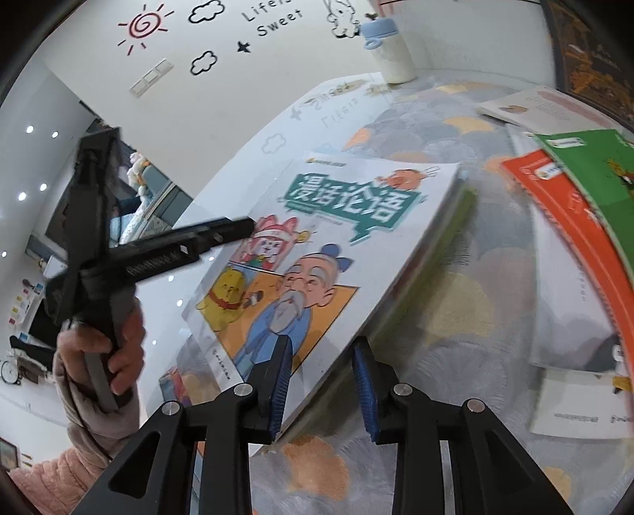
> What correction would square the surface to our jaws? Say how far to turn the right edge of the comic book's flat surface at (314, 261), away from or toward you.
Turn it away from me by 30 degrees
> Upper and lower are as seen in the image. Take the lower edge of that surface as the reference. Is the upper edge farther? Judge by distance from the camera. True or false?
True
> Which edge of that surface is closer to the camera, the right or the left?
Right
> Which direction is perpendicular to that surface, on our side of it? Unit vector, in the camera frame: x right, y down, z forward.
x=-0.50, y=-0.51, z=-0.70
